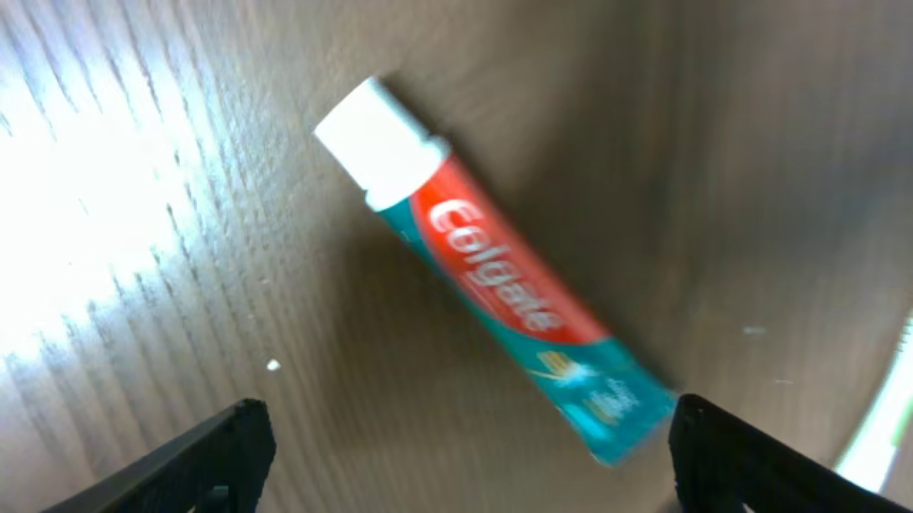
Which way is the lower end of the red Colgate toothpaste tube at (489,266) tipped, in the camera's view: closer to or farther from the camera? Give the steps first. Ends: lower (644,438); upper (340,102)
Axis, upper to lower (right, down, forward): (0.63, 0.67, 0.40)
Result: farther
